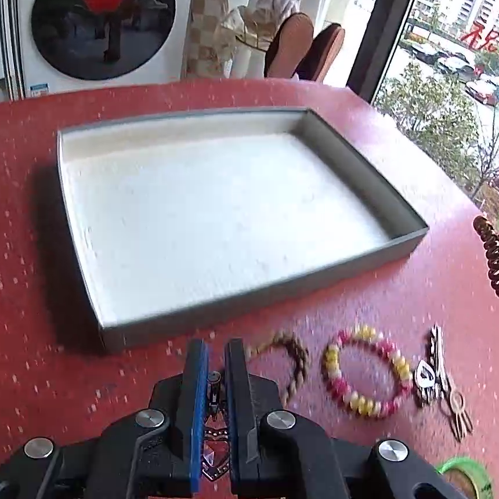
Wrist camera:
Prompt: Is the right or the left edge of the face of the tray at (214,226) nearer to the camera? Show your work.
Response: Normal (right, down, forward): (0.22, -0.64, -0.74)
Result: left

